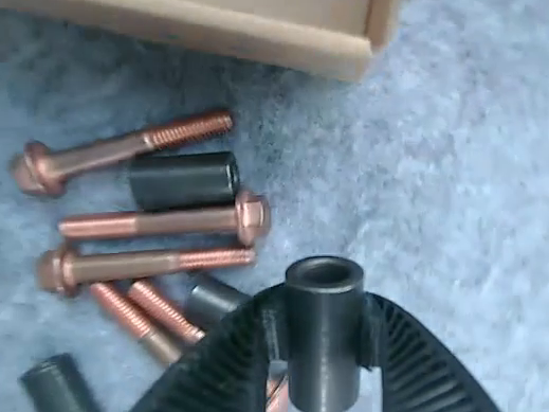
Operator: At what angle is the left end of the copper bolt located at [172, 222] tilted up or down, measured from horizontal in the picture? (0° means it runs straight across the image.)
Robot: down by 3°
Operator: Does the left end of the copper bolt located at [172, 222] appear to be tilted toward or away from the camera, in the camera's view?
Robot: away
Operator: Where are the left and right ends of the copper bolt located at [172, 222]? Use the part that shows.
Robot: [58, 229] and [269, 217]
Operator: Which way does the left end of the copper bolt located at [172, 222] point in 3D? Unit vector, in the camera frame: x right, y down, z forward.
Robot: x=-0.98, y=0.06, z=0.19
